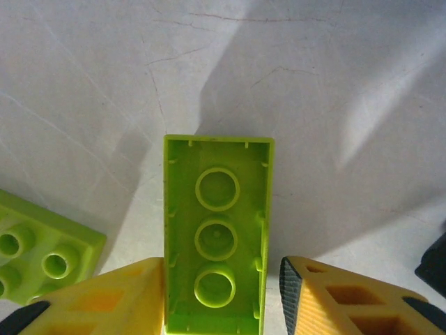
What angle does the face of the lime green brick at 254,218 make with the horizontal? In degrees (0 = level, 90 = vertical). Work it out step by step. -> Normal (right, down, forward): (0.00, 0.12, -0.99)
Up: (-0.03, 0.15, -0.99)
Result: 3 deg
